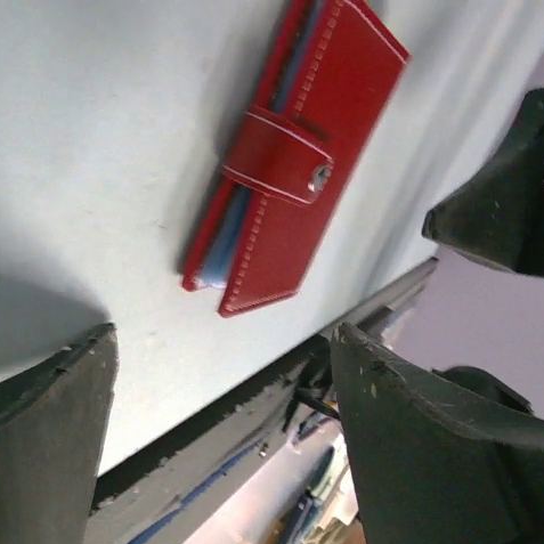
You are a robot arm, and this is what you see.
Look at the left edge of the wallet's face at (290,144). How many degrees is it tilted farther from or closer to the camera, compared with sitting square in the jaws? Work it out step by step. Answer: Normal (right, down, forward): (0.81, 0.44, -0.38)
Line between the fingertips: (1.00, 0.00, 0.09)
Result: 51 deg closer to the camera.
